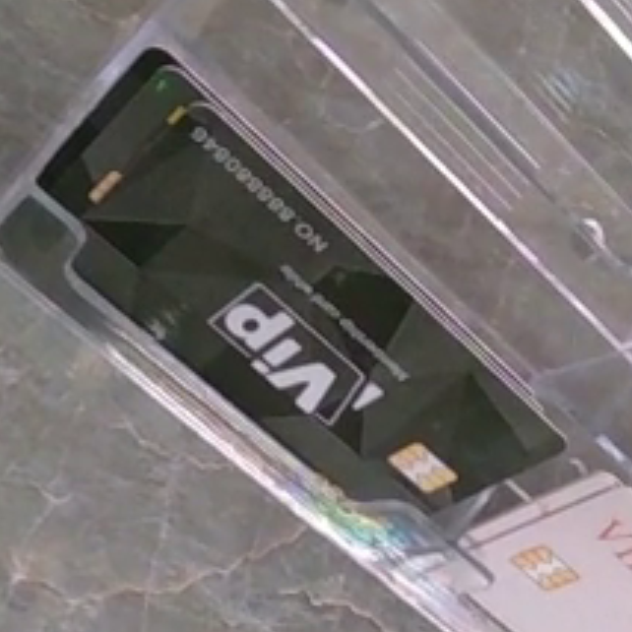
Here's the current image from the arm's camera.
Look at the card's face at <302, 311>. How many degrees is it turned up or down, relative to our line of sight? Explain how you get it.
Normal (right, down, forward): (-0.25, 0.63, -0.73)
Result: down by 41°
